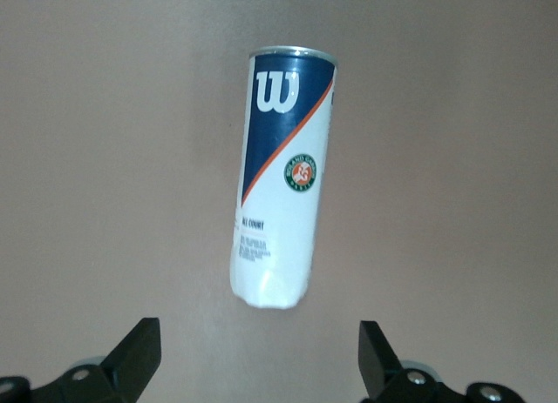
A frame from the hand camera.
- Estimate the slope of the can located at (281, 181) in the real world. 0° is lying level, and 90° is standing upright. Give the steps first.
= Ends: upper (299, 47); lower (264, 308)
Axis, lower to upper (right, down, forward): (0.13, -0.98, -0.15)
Up: (0.07, 0.13, -0.99)
Result: 2 degrees
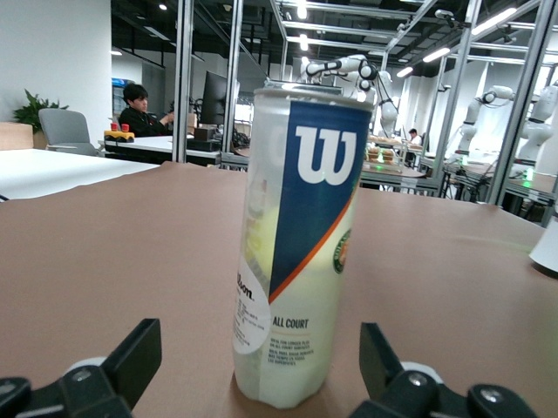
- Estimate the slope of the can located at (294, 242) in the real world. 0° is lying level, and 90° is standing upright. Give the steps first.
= Ends: lower (277, 407); upper (310, 89)
Axis, upper to lower (right, down, forward): (-0.08, 0.95, 0.30)
Up: (0.11, -0.96, -0.25)
Result: 87 degrees
